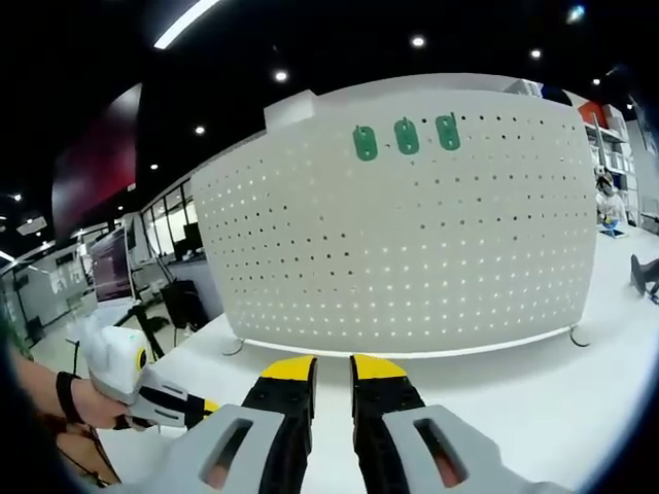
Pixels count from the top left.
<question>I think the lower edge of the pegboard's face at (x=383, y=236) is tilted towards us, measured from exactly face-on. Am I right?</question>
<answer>No</answer>
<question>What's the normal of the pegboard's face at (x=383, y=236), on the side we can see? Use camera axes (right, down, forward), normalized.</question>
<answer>(-0.34, 0.26, -0.91)</answer>
